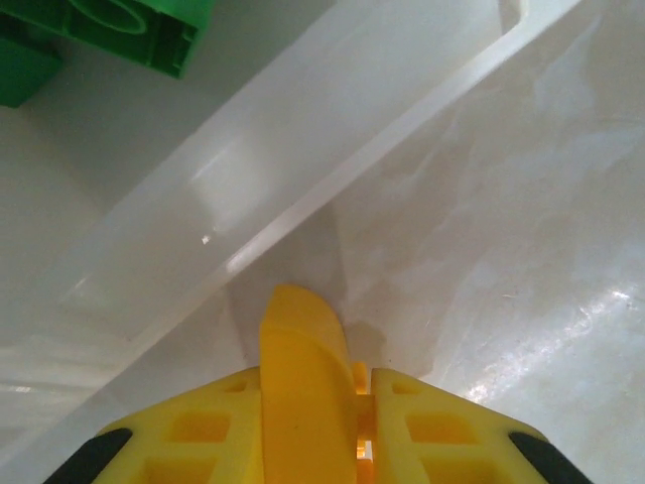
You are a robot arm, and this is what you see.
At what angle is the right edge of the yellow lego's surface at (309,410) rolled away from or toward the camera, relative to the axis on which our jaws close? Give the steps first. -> Normal (right, down, forward): x=0.02, y=-0.04, z=-1.00
Line between the fingertips: x=1.00, y=0.01, z=0.01
Result: away by 1°
